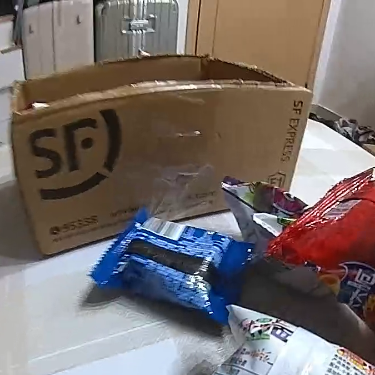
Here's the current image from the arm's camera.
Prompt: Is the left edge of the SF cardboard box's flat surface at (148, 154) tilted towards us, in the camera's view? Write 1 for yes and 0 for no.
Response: 1

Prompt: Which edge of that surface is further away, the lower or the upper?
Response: the lower edge

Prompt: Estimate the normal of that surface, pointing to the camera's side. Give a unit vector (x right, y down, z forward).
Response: x=0.38, y=0.45, z=-0.81

